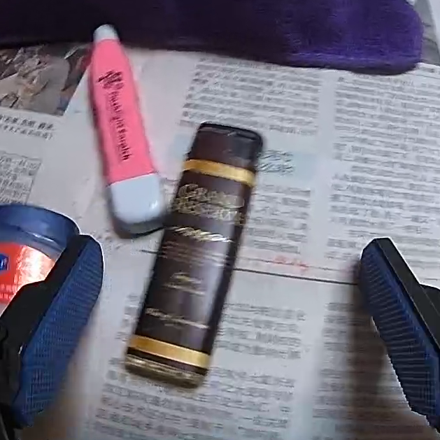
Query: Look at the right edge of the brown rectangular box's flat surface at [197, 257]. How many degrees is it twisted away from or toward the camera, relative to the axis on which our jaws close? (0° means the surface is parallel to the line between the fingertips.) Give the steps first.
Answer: Normal (right, down, forward): x=0.01, y=-0.38, z=-0.92
Line between the fingertips: x=1.00, y=0.00, z=-0.02
Result: away by 2°
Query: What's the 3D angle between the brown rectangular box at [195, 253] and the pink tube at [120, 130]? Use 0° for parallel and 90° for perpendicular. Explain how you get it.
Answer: Ends: lower [161, 380]; upper [230, 124]
Axis, upper to lower (right, down, forward): x=-0.23, y=0.90, z=-0.38
Other ends: upper [102, 25]; lower [143, 234]
Other axis, lower to upper: x=-0.29, y=-0.88, z=0.37
Result: 30°
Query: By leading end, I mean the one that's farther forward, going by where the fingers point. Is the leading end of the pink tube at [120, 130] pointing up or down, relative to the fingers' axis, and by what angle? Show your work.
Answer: Ends: upper [102, 25]; lower [143, 234]
Axis, lower to upper (right, down, forward): x=-0.29, y=-0.88, z=0.37
Fingers: x=0.02, y=-0.45, z=0.89
Result: up by 41°
